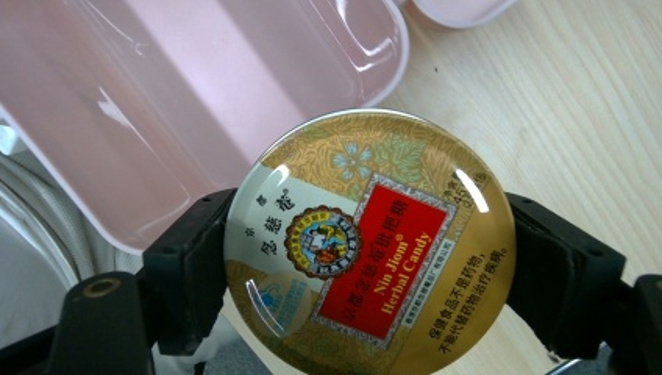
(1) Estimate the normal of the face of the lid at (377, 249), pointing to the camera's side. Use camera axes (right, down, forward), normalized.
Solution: x=-0.03, y=0.16, z=-0.99
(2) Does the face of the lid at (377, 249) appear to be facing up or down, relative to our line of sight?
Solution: down
